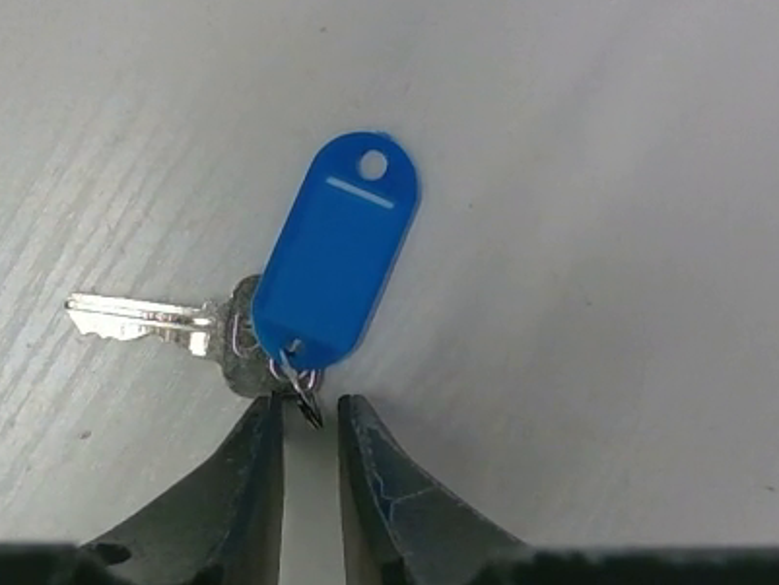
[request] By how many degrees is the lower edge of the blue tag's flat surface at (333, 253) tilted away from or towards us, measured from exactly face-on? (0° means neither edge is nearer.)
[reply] towards us by 8 degrees
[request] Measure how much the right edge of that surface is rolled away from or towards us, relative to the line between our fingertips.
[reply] towards us by 2 degrees
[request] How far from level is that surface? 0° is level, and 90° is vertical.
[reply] 4 degrees
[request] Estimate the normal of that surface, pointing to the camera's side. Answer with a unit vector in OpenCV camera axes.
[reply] [0.06, -0.08, -1.00]
